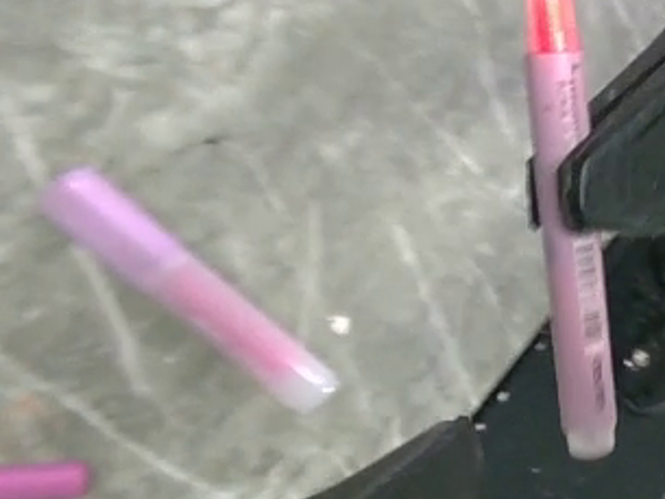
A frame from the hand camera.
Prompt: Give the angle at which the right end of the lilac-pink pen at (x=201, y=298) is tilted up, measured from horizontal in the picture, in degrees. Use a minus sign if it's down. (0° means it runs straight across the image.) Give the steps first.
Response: Ends: right (x=325, y=400); left (x=56, y=180)
Result: -39

